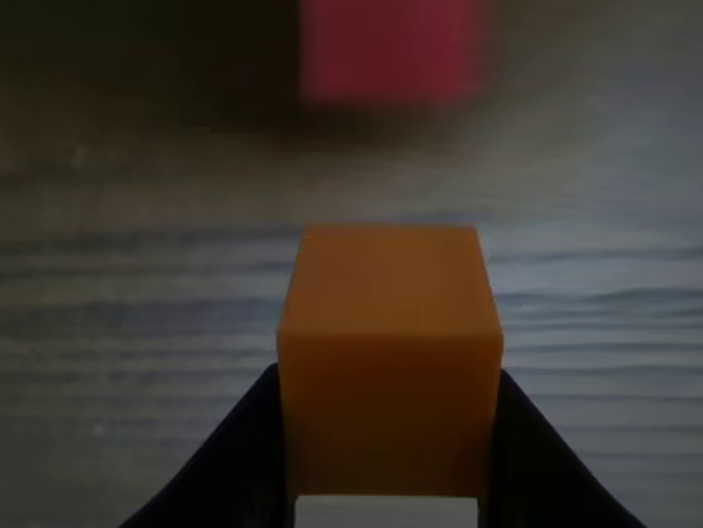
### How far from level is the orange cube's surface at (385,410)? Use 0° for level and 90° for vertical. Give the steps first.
Normal (right, down, forward): [-0.05, 0.42, -0.91]
Up: [-0.05, 0.43, -0.90]
Result: 1°

